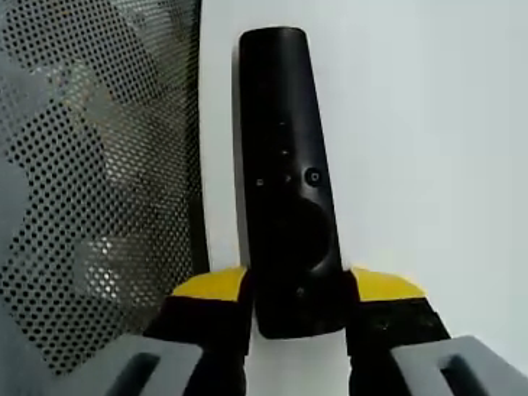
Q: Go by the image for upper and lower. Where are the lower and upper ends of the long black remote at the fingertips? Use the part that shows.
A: (x=303, y=336) and (x=274, y=27)
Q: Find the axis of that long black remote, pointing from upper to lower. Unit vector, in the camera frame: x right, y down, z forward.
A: [0.07, 0.98, -0.19]
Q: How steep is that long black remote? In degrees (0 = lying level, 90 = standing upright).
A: 0°
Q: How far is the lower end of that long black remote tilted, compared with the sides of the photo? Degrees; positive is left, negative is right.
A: -5
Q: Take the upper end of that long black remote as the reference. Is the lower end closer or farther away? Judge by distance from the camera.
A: closer
